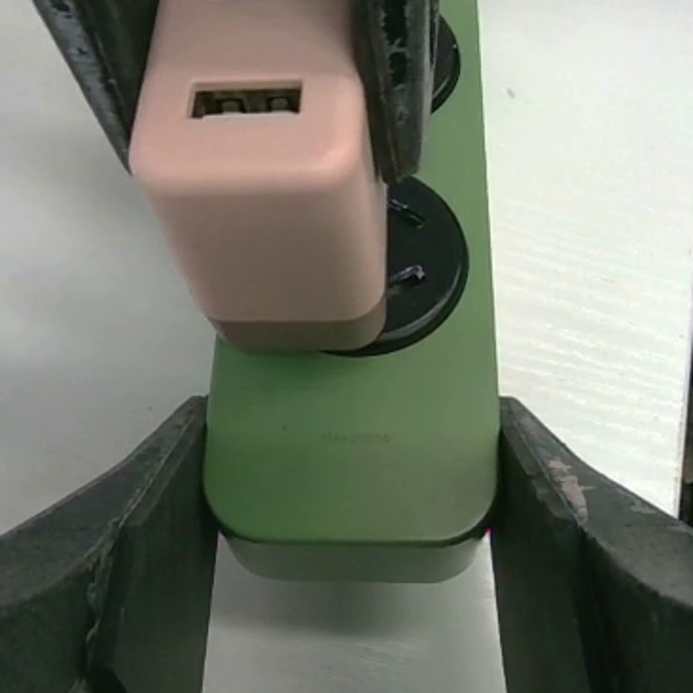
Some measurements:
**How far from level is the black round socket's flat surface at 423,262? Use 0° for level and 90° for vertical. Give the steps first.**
Normal (right, down, forward): (-0.02, -0.40, -0.91)
Up: (0.02, -0.43, -0.90)
Result: 3 degrees

